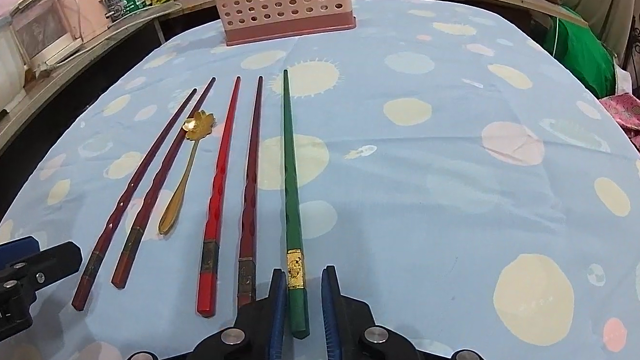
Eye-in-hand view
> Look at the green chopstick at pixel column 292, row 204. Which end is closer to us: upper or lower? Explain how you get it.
Ends: upper column 285, row 69; lower column 300, row 338
Axis, lower to upper (right, down, forward): x=-0.11, y=-0.69, z=0.72
Result: lower
